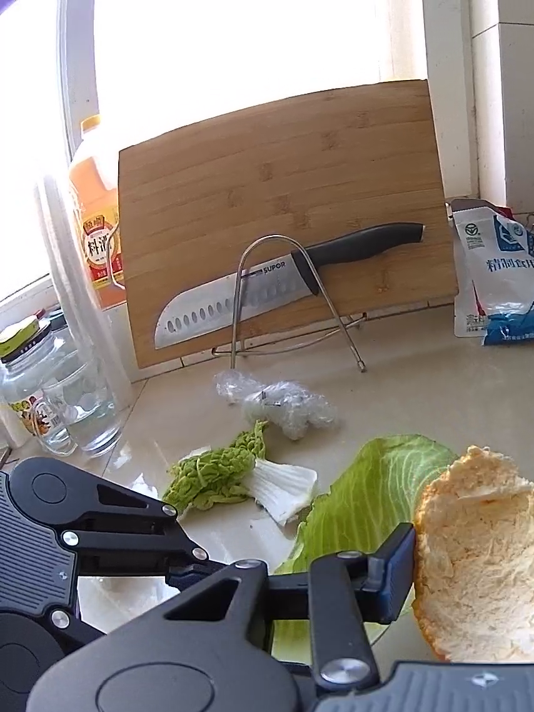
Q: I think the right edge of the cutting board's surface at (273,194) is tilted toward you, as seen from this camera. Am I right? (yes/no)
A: Yes
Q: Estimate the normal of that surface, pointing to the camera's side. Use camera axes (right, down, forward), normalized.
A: [-0.19, 0.08, -0.98]
